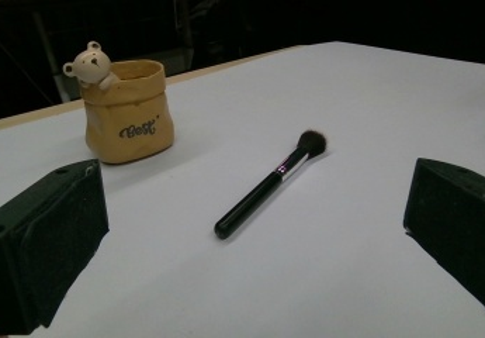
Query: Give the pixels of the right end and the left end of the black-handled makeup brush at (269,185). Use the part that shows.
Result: (322,134) and (216,235)
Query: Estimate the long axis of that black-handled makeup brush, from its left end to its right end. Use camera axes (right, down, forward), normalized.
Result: [0.59, -0.47, 0.66]
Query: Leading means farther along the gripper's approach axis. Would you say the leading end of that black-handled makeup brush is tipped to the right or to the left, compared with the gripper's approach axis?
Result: To the right.
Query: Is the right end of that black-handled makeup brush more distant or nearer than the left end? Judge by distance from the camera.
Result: More distant.
